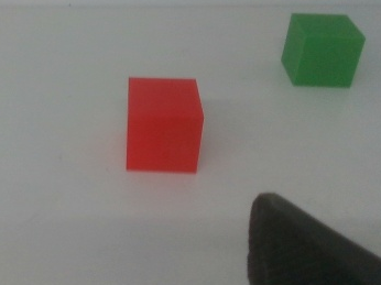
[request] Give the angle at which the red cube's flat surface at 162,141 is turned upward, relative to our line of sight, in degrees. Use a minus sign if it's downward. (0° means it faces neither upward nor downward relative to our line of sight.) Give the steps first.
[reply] Normal (right, down, forward): x=0.10, y=0.63, z=-0.77
Result: -39
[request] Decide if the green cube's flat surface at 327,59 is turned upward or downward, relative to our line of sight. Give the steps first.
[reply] Normal (right, down, forward): x=-0.02, y=0.56, z=-0.83
Result: Downward.
